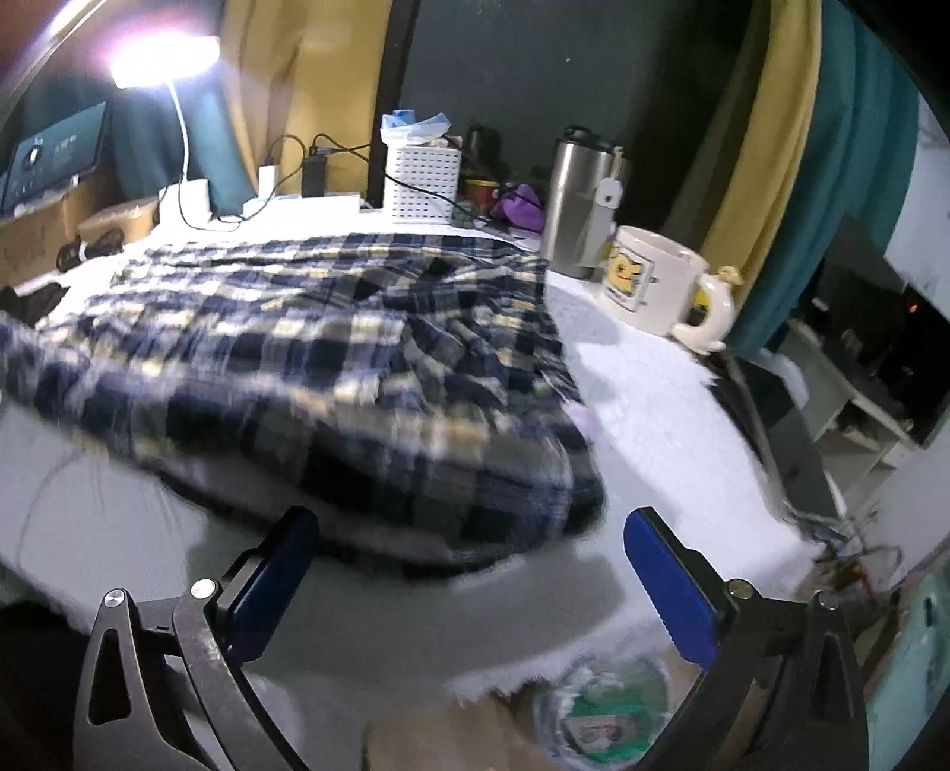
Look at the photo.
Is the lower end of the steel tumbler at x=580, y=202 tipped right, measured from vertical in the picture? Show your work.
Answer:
Ends: lower x=566, y=276; upper x=592, y=128
Result: No
